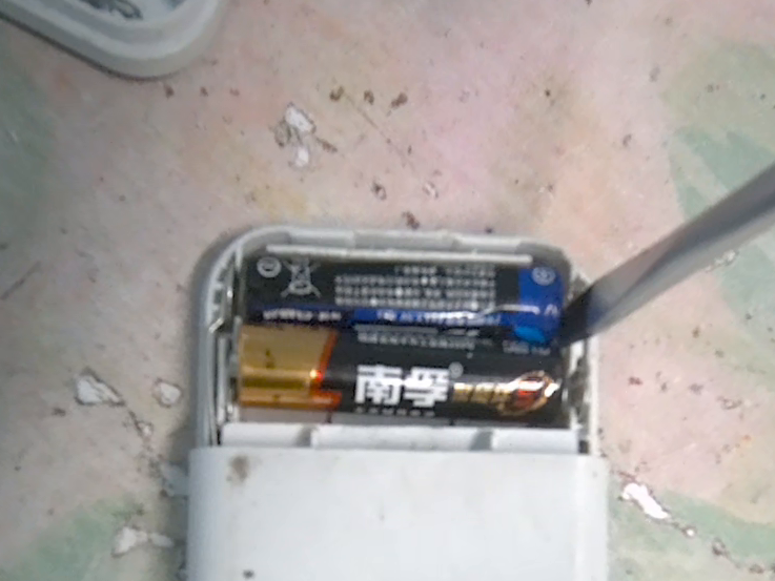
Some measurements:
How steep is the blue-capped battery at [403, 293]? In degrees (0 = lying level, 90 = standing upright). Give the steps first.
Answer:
Ends: right [567, 296]; left [240, 290]
Axis, left to right (right, down, forward): x=1.00, y=0.02, z=0.05
Up: x=0.19, y=-0.29, z=-0.94
Result: 8 deg.
